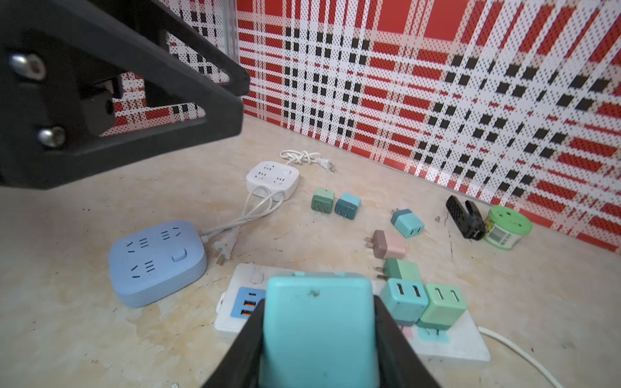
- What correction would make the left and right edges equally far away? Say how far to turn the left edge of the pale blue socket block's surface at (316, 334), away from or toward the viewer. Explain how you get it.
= Normal (right, down, forward): (0.00, -0.31, -0.95)
Result: Turn it 2° away from the viewer
